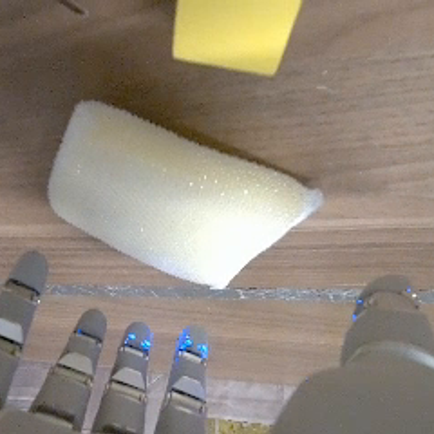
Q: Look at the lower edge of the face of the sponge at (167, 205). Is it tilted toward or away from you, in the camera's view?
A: away from me
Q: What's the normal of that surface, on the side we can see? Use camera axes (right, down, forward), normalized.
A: x=-0.05, y=0.77, z=-0.63
